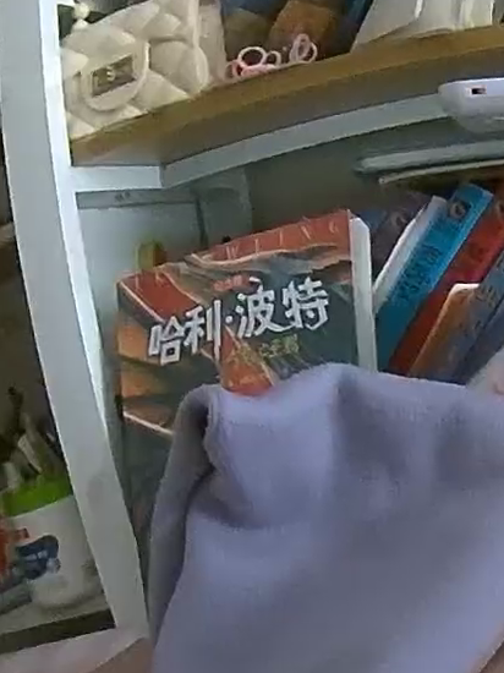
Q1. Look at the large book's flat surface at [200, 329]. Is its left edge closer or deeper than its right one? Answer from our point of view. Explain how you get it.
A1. Normal (right, down, forward): [-0.54, -0.11, -0.83]
Result: Deeper.

